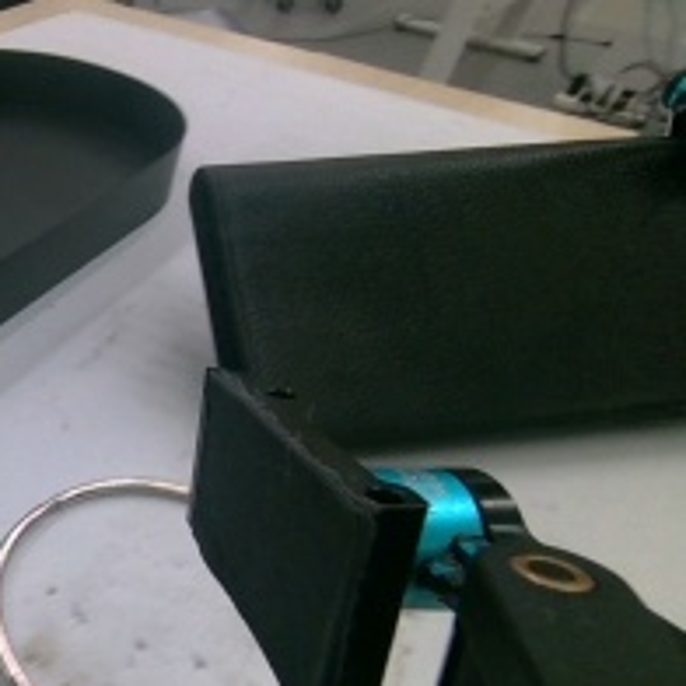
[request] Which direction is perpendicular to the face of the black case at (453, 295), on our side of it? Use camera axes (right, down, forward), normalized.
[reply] [0.51, -0.21, -0.84]
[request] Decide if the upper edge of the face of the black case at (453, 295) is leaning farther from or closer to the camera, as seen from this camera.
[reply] farther from the camera
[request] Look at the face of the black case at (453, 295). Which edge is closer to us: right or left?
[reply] the left edge
